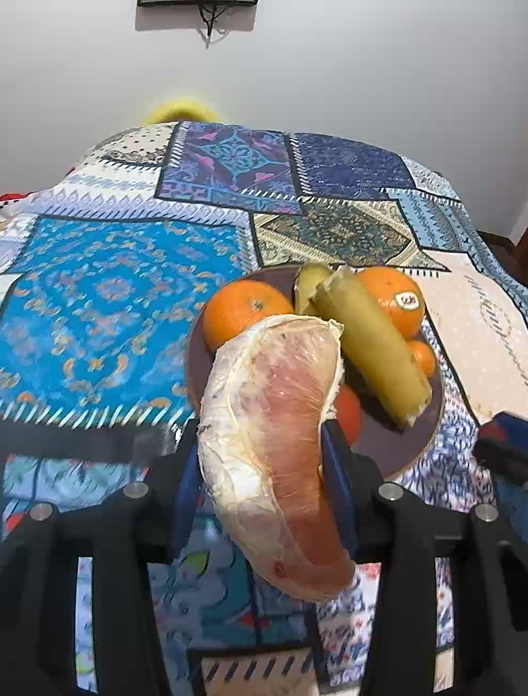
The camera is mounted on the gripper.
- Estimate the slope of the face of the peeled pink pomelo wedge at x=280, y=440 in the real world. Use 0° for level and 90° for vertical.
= 12°
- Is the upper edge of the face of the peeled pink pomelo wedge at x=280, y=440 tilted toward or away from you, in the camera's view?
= Away
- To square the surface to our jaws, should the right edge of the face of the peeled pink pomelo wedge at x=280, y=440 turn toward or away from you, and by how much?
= Turn it toward me by 16°
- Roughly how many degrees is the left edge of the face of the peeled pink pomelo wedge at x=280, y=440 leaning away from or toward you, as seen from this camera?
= Toward by 20°
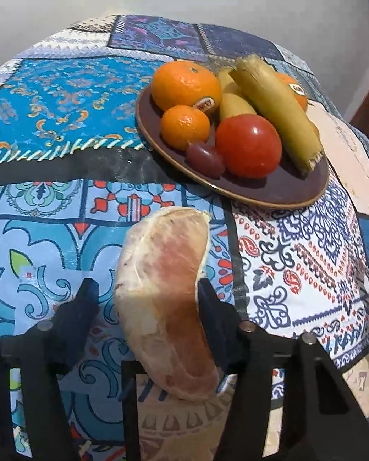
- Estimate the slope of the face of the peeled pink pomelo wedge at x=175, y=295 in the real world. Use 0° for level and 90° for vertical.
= 13°
